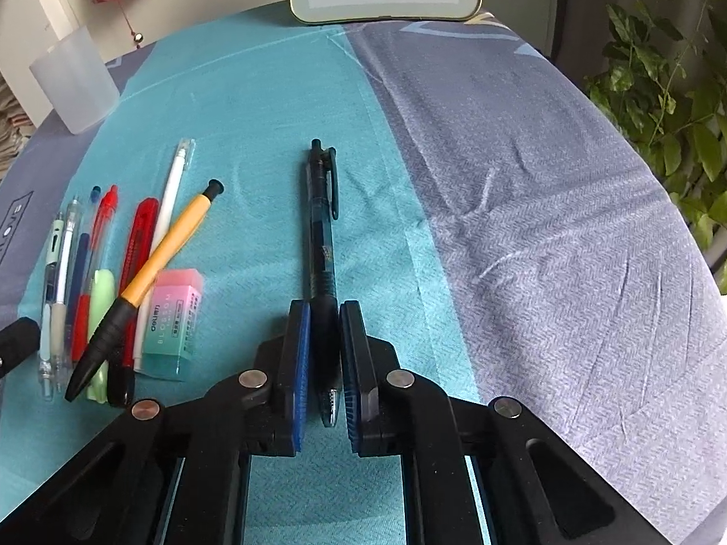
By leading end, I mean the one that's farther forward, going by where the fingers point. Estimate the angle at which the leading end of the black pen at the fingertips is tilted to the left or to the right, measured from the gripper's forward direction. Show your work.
Ends: upper (319, 139); lower (327, 426)
Axis, lower to upper (right, down, forward): x=-0.09, y=-0.86, z=0.50
Fingers: x=-0.11, y=-0.40, z=0.91
Result: left by 2 degrees
